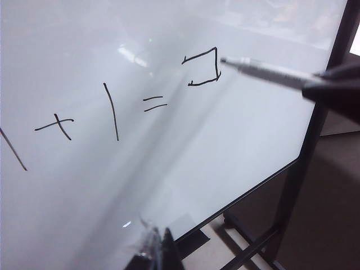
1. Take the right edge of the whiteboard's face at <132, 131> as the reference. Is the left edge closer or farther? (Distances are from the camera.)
closer
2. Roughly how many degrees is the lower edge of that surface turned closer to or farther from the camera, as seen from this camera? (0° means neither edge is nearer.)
31° farther from the camera
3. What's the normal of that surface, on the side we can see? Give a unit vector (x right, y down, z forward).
[0.56, 0.48, -0.67]
